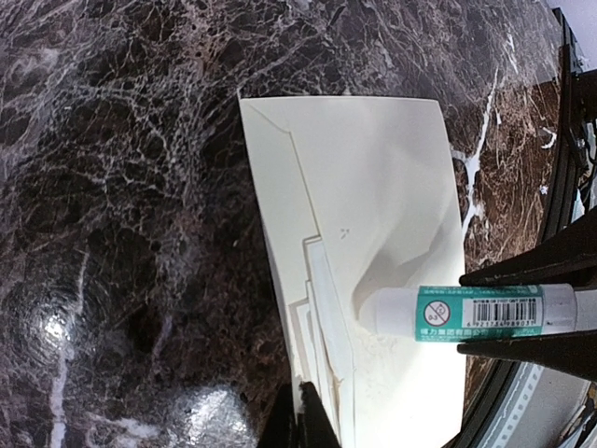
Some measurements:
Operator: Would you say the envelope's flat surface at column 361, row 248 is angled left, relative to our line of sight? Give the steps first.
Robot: Normal (right, down, forward): x=0.43, y=0.00, z=-0.90
Result: No
